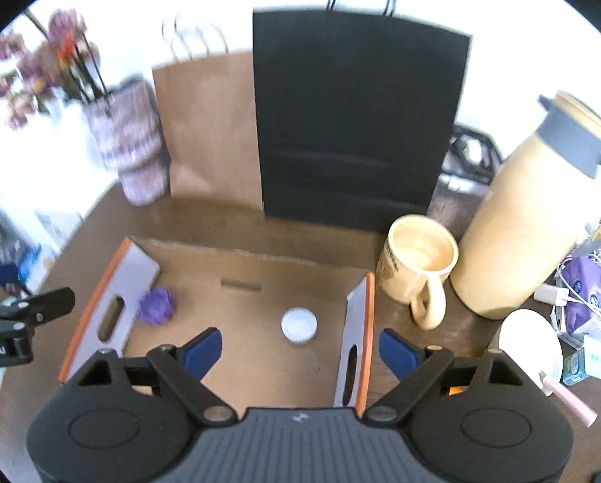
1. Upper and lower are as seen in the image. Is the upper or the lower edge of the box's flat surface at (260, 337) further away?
Upper.
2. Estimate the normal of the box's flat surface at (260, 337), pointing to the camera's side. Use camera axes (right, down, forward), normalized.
[-0.01, -0.65, -0.76]
